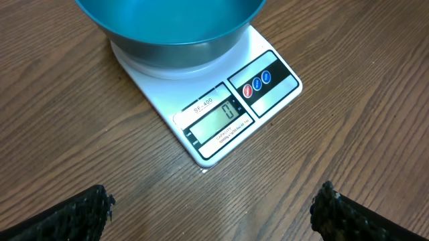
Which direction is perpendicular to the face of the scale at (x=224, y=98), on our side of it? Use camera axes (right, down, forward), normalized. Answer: (0.14, -0.24, -0.96)
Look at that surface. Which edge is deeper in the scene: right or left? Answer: Right
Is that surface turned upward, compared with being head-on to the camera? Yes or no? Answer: Yes
